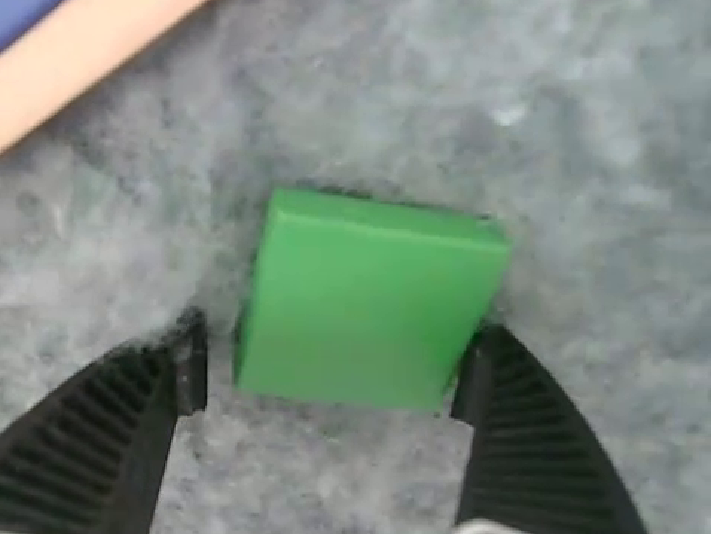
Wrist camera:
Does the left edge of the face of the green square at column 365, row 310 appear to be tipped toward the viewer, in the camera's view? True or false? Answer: true
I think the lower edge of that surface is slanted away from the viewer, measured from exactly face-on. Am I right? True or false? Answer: true
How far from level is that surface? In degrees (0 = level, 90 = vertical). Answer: 3°
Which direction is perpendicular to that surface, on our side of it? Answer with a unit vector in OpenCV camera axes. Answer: x=0.11, y=0.55, z=-0.83
